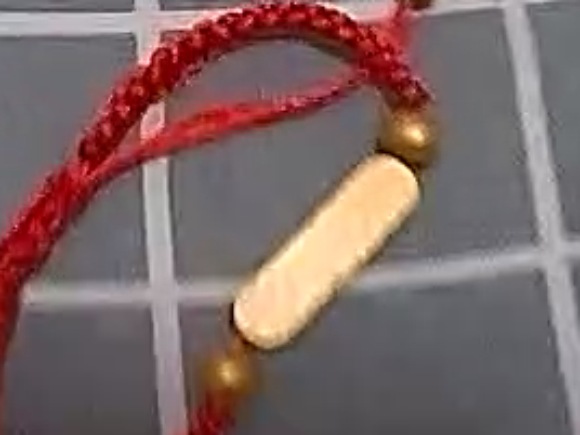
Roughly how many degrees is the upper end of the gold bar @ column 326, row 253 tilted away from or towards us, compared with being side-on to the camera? away by 10 degrees
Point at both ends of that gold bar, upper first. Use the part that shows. column 406, row 162 and column 245, row 341
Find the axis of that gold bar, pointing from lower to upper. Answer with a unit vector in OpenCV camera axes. [0.65, -0.74, 0.18]
